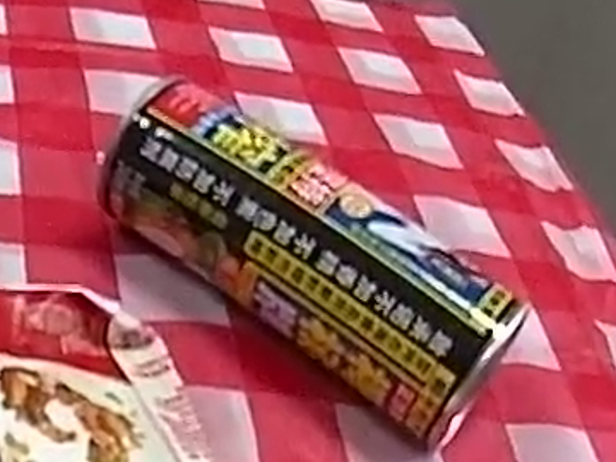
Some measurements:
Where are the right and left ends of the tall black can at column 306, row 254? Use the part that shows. column 485, row 394 and column 117, row 127
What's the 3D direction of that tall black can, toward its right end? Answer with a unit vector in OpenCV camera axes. x=0.80, y=0.54, z=-0.25
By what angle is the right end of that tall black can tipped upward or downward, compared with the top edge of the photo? 36° downward
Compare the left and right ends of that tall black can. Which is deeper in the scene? The left end
